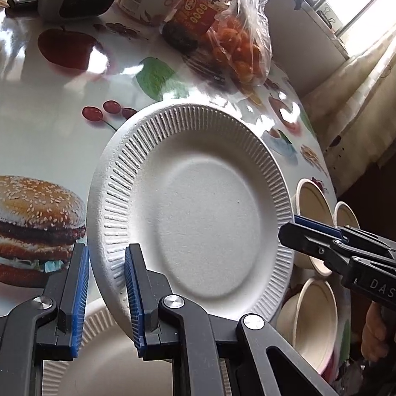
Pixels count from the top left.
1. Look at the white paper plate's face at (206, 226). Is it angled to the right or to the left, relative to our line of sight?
Right.
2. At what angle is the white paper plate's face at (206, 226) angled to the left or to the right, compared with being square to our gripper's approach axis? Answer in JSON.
{"direction": "right", "degrees": 21}
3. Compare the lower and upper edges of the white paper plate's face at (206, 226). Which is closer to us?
Lower.
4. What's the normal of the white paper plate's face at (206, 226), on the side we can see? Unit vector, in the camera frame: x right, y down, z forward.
x=0.62, y=-0.24, z=-0.74
